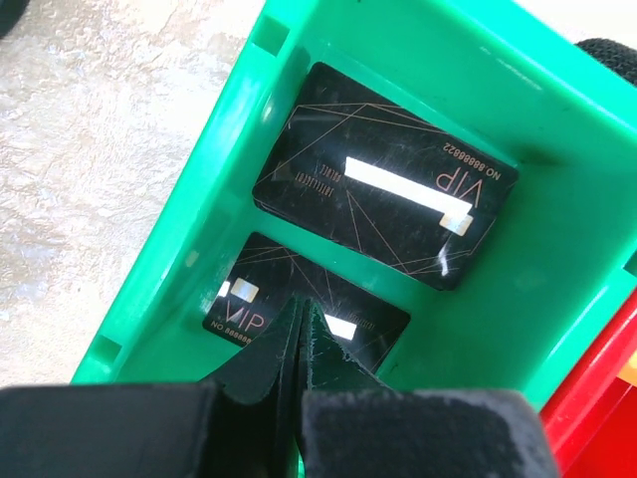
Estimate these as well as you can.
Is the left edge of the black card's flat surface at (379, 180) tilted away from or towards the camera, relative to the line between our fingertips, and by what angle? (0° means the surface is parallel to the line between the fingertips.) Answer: 2 degrees towards.
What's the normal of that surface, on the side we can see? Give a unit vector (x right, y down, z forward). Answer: (0.04, 0.22, -0.98)
